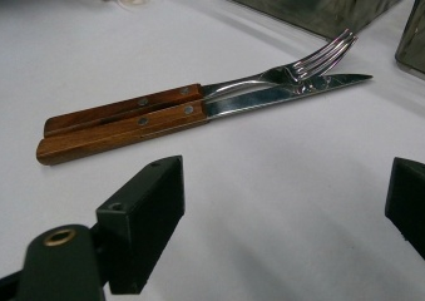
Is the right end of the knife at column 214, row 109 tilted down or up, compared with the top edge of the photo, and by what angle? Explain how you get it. Ends: right column 370, row 71; left column 35, row 153
Result: 14° up
